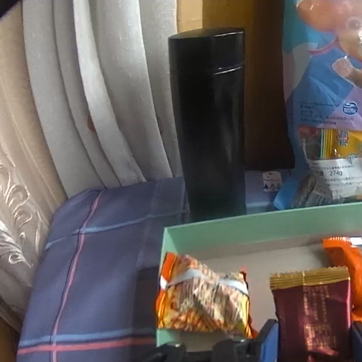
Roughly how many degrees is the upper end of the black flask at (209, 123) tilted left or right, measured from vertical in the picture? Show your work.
Ends: upper (206, 28); lower (219, 218)
Result: 4 deg left
